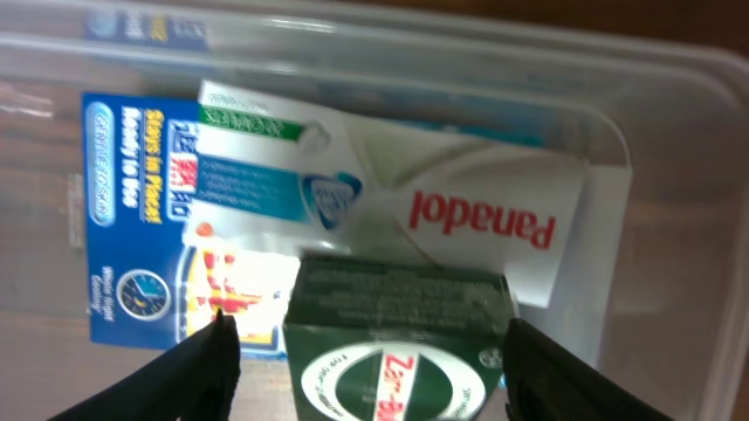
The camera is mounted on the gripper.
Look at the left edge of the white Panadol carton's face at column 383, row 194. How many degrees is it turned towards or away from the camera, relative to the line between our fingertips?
1° towards.
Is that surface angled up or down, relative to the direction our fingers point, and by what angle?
18° up.
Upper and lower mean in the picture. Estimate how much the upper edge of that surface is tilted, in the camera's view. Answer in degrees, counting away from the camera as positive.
-5
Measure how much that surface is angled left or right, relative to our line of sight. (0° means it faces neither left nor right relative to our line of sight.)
2° right.
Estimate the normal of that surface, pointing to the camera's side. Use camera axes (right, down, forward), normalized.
x=0.02, y=0.12, z=-0.99
